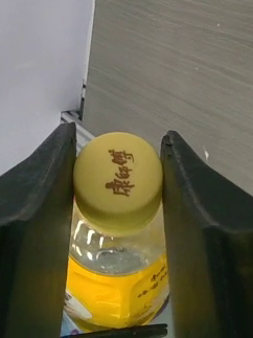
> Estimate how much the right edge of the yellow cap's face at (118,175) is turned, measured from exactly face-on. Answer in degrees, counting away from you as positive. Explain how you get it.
Normal (right, down, forward): [0.06, -0.45, -0.89]
Result: 3
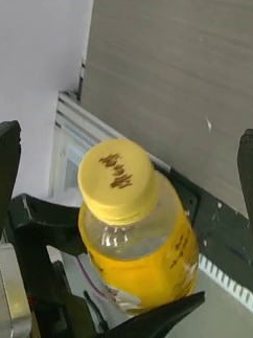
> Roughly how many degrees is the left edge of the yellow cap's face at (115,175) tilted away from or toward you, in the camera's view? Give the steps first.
Normal (right, down, forward): [0.03, -0.06, -1.00]
Result: 0 degrees
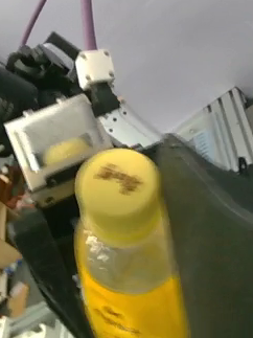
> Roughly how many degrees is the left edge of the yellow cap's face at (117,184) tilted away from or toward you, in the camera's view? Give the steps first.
Normal (right, down, forward): [-0.36, -0.40, -0.84]
Result: away by 24 degrees
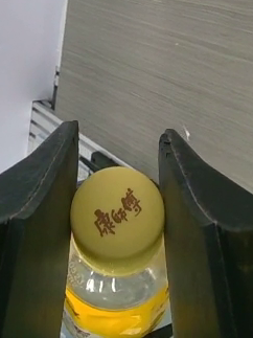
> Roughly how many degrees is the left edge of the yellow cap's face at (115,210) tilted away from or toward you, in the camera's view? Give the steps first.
Normal (right, down, forward): [0.05, -0.27, -0.96]
Result: toward by 2 degrees
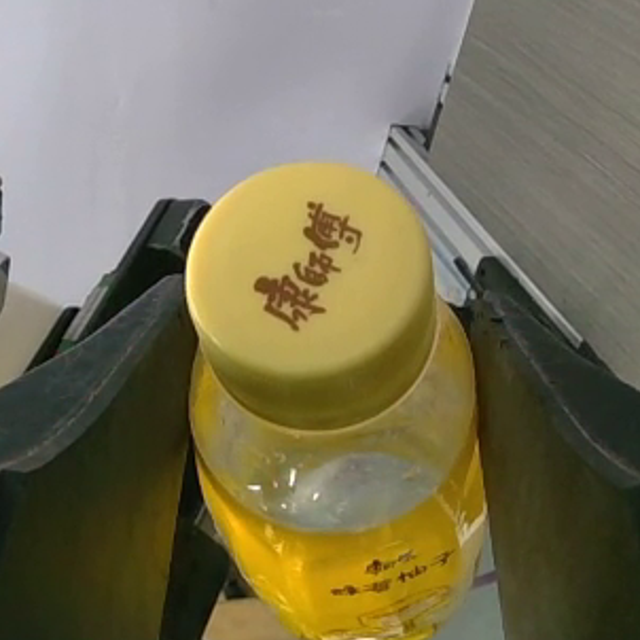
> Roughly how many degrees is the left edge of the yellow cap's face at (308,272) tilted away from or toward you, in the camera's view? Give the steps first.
Normal (right, down, forward): [-0.07, -0.45, -0.89]
Result: away by 5 degrees
